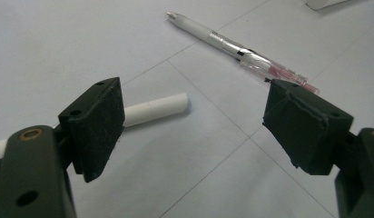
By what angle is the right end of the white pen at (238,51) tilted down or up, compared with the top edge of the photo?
28° down
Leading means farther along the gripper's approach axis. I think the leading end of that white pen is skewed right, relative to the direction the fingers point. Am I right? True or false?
false
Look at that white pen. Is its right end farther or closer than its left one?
closer
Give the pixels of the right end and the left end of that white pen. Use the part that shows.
(317,92) and (166,14)
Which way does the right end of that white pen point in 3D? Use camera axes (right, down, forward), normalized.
(0.79, 0.54, -0.30)
